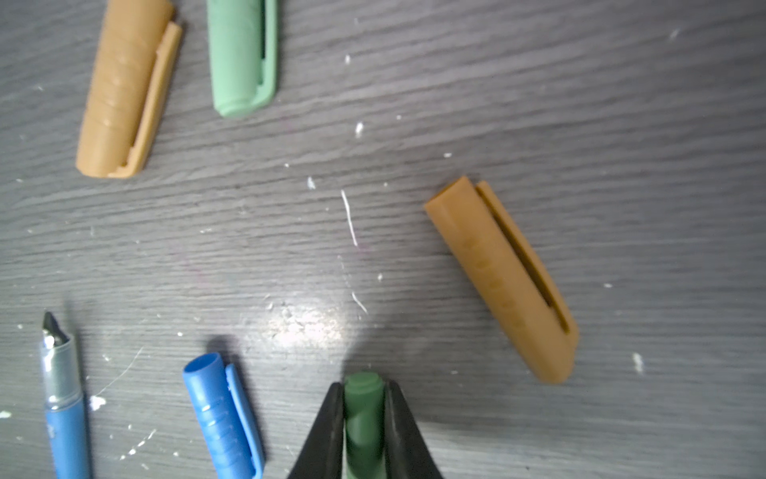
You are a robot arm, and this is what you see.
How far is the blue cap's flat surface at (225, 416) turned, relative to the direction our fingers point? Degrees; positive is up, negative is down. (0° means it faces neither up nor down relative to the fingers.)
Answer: 21
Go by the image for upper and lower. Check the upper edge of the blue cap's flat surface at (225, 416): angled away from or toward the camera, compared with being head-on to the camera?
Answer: toward
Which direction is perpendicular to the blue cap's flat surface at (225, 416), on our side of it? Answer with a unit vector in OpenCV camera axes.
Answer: (0.50, 0.08, -0.86)
